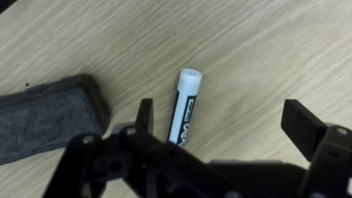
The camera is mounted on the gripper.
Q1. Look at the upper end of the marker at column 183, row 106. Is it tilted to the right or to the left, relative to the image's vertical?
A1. Right

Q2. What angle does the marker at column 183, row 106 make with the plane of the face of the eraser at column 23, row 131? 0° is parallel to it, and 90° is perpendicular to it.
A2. 1 deg

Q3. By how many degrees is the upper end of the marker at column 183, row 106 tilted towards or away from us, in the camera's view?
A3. Towards by 23 deg

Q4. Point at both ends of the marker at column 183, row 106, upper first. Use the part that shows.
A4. column 191, row 69 and column 175, row 145

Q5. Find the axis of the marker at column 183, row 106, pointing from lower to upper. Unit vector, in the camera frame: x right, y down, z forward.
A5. [0.17, -0.92, -0.36]

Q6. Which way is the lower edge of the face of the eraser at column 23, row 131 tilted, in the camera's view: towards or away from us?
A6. Away

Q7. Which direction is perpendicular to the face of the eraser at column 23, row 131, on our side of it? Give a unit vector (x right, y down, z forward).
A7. [0.06, 0.38, -0.92]

